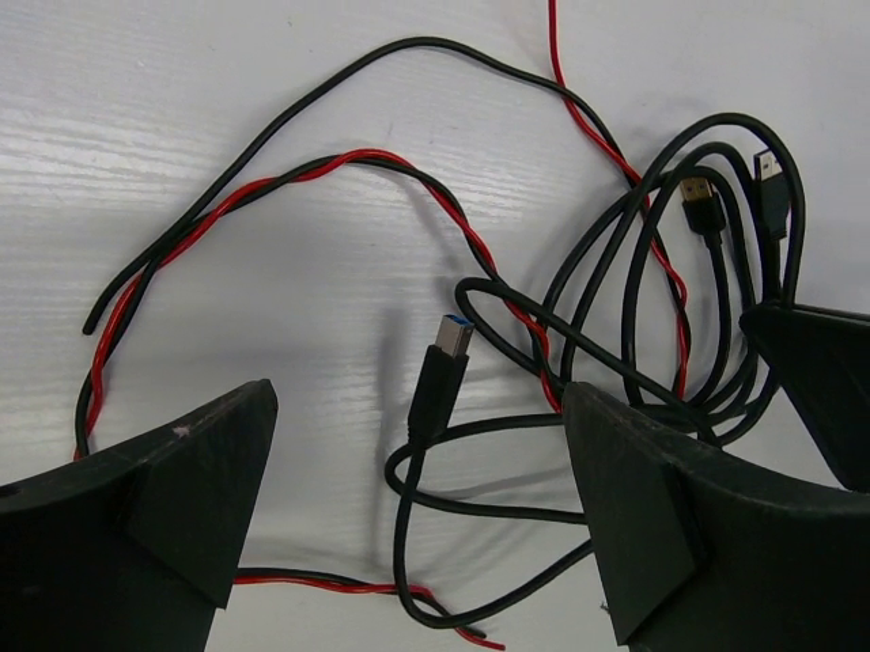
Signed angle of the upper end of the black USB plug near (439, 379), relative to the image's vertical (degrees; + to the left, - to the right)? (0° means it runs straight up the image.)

-18

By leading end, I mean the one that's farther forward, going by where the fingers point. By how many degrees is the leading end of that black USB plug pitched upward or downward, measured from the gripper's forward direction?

59° up

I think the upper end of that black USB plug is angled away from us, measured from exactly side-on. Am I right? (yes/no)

no

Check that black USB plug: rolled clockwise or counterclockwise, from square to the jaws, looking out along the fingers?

CW

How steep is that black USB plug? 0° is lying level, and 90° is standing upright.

13°

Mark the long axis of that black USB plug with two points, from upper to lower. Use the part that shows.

(459, 317) and (418, 442)

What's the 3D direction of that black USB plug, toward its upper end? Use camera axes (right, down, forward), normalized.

(0.28, -0.90, -0.32)

